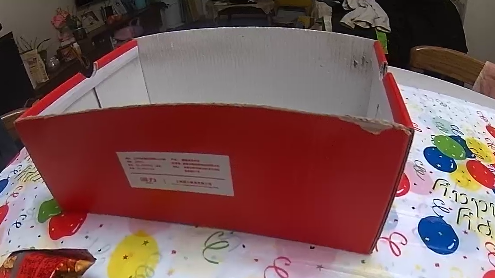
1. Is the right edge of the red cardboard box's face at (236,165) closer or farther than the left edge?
Closer
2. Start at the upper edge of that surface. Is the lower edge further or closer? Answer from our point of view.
Further
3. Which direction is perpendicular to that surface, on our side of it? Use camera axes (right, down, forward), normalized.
[-0.24, 0.57, -0.79]
